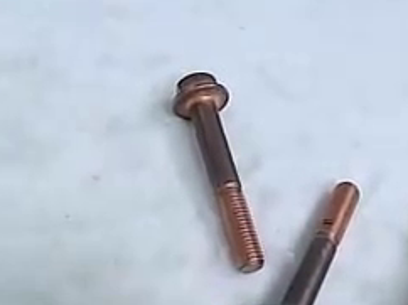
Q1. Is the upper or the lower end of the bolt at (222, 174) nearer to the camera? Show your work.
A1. Ends: lower (253, 271); upper (191, 73)
Axis, upper to lower (right, down, forward): [0.24, 0.81, -0.53]
Result: lower

